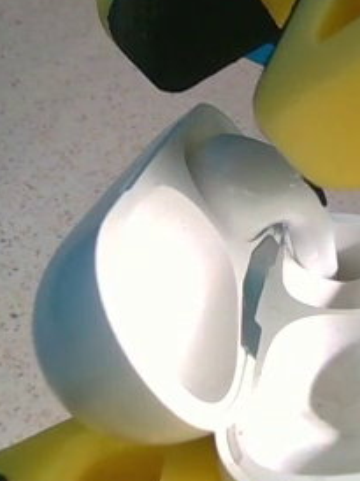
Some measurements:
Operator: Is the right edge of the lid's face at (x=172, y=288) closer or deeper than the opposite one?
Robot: Deeper.
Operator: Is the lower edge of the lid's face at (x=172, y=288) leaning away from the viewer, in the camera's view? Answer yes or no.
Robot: No.
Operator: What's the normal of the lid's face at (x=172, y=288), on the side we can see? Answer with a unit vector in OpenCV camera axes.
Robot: [0.75, -0.34, -0.56]
